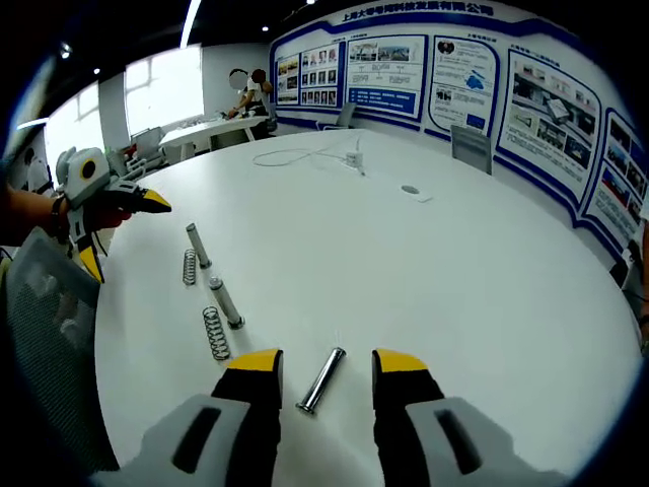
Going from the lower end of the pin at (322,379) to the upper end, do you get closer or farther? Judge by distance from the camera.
farther
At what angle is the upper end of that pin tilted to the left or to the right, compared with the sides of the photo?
30 degrees to the right
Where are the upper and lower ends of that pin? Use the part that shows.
(340,347) and (304,410)
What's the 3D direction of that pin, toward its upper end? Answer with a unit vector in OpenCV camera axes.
x=0.45, y=-0.49, z=0.74
